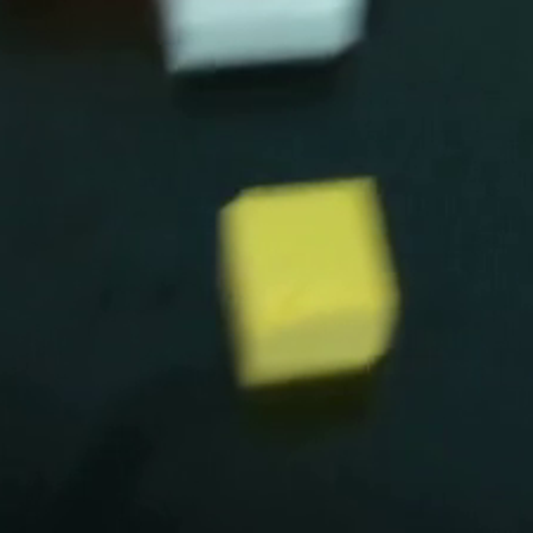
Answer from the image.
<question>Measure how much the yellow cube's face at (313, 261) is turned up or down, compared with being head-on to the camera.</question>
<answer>27° up</answer>
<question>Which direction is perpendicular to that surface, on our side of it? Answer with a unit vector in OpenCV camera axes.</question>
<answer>[0.05, -0.45, -0.89]</answer>
